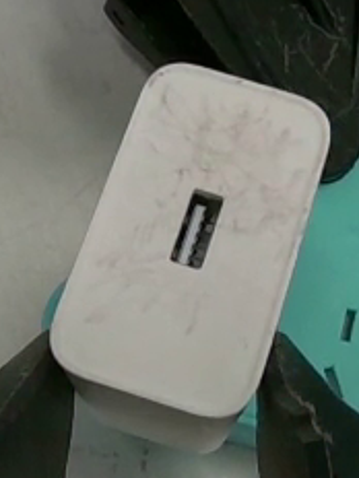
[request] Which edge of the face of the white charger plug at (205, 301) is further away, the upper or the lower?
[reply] upper
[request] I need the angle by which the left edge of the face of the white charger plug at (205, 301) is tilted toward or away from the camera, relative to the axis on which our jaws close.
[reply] toward by 1°
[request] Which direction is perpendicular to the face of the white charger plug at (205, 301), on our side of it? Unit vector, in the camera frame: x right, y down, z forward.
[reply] (0.00, -0.32, -0.95)
